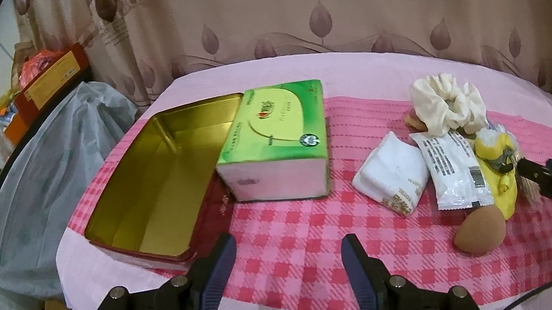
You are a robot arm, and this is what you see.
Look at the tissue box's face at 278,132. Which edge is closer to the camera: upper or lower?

The lower edge

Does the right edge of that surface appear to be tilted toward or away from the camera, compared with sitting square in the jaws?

Toward the camera

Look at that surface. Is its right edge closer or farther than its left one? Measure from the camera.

Closer

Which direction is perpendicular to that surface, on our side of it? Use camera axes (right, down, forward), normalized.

[-0.20, -0.65, -0.73]

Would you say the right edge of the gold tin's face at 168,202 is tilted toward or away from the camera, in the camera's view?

Toward the camera

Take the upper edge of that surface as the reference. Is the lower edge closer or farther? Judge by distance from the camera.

Closer

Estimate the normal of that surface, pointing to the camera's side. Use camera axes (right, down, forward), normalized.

[-0.20, -0.69, -0.70]

